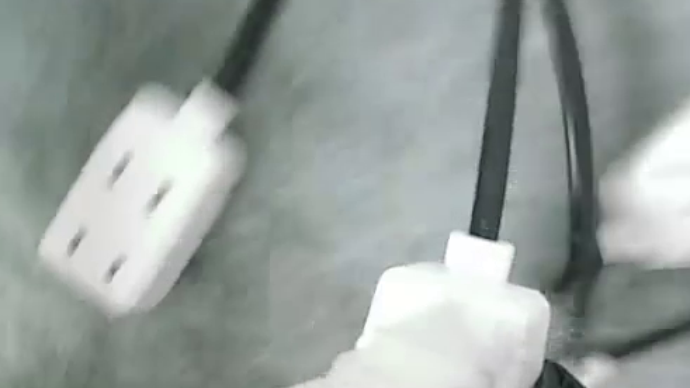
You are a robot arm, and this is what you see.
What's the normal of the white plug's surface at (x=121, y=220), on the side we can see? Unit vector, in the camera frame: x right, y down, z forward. x=-0.26, y=-0.02, z=-0.97
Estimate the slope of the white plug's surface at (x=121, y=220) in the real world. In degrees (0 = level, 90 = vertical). 7 degrees
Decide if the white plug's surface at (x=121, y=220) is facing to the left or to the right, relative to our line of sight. left
